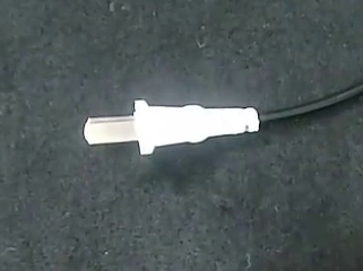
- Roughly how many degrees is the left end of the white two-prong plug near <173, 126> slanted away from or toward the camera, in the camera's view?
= toward by 1 degree
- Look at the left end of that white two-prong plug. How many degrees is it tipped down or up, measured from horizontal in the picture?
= down by 4 degrees
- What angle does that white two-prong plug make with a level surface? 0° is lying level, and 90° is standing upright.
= 8 degrees
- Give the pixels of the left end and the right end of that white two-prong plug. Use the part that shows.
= <82, 132> and <260, 119>
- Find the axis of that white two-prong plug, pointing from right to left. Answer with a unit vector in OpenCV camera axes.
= x=-1.00, y=0.08, z=-0.02
